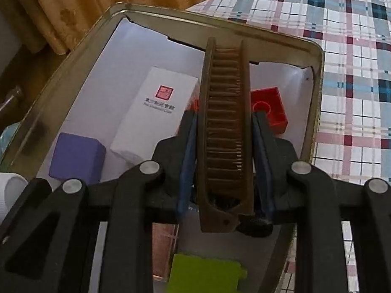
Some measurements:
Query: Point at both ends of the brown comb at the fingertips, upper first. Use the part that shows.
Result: column 226, row 37 and column 225, row 232
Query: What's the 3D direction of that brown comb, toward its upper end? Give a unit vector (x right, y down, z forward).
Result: (0.05, -0.98, 0.21)
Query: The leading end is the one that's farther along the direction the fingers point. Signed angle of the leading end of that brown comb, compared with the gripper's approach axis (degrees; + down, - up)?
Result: -42
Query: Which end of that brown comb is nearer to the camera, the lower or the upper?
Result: The lower end.
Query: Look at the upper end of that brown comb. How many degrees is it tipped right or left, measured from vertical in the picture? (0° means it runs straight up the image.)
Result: 0°.
